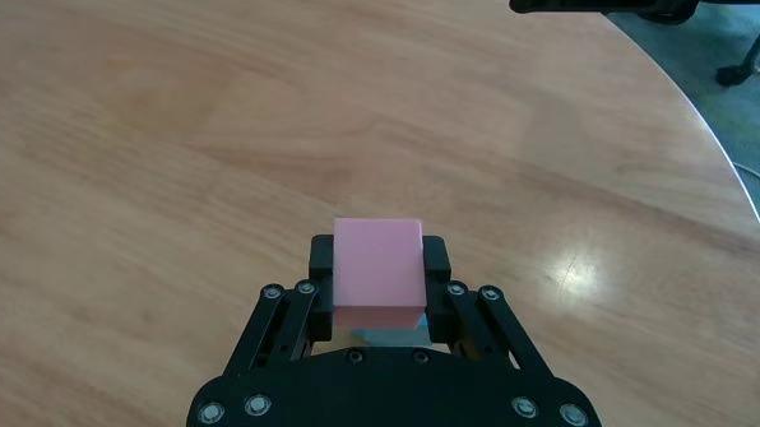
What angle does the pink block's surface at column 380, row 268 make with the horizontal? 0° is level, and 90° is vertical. 3°
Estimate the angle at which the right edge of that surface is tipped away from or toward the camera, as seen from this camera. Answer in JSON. {"direction": "away", "degrees": 2}
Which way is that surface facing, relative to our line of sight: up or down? Up
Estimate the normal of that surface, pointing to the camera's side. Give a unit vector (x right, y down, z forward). (0.02, -0.47, -0.88)
